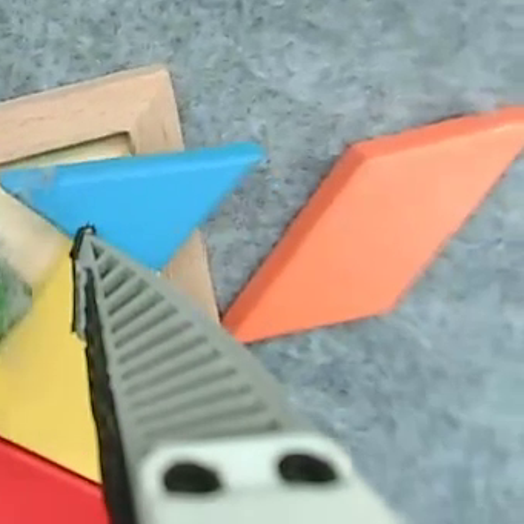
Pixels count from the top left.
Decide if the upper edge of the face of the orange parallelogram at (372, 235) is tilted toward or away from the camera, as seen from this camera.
toward

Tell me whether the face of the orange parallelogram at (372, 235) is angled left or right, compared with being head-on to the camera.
right

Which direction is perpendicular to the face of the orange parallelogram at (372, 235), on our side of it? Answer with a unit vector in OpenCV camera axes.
(0.27, 0.43, -0.86)

